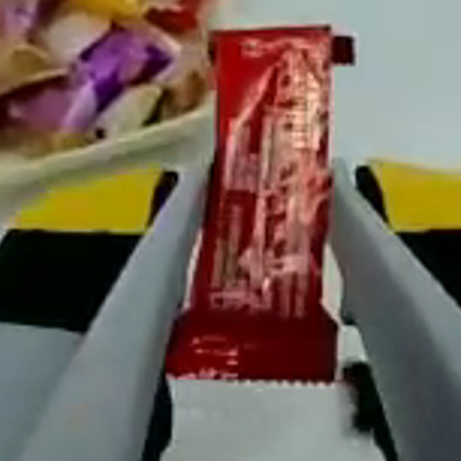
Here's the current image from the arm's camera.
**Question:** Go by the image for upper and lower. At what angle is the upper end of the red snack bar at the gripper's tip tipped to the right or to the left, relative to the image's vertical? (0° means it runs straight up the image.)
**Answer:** 5 deg right

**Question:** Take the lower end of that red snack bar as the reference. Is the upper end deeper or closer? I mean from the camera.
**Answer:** deeper

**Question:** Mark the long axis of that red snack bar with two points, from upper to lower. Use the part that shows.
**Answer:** (x=282, y=21) and (x=249, y=388)

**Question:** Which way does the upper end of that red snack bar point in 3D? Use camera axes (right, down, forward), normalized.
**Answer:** [0.11, -0.98, 0.19]

